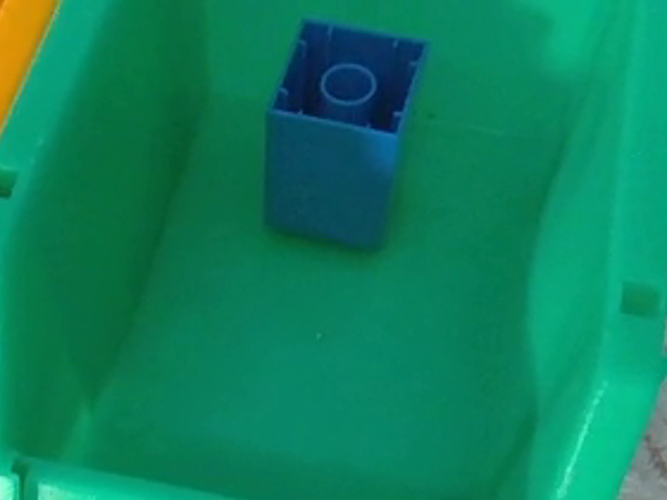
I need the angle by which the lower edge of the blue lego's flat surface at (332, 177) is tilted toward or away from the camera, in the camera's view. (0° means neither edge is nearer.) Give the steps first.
Normal (right, down, forward): x=-0.21, y=0.77, z=-0.61
Result: 48° away from the camera.
